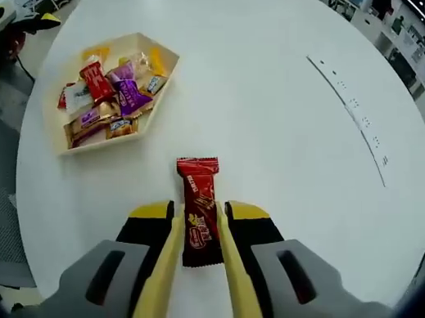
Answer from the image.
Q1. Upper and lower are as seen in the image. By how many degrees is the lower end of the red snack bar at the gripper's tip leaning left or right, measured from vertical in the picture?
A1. 4 degrees right.

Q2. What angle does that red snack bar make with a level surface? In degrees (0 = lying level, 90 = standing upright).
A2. 17 degrees.

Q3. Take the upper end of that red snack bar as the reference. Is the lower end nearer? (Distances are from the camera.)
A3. Yes.

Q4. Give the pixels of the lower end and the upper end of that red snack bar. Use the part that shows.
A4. x=204, y=266 and x=196, y=157

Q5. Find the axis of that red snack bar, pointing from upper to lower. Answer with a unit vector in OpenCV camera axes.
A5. (0.11, 0.82, -0.56)

